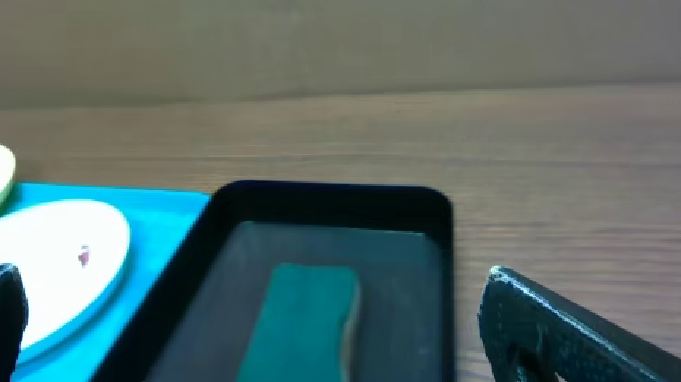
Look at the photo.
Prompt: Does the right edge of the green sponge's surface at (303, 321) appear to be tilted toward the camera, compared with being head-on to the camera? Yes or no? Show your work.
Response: Normal (right, down, forward): [-0.09, -0.81, -0.58]
Result: yes

